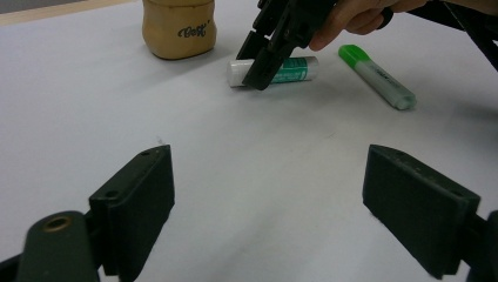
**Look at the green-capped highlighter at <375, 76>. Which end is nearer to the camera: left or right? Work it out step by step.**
Ends: right <411, 109>; left <341, 45>
Axis, left to right (right, down, forward): (0.29, 0.71, -0.64)
Result: Right

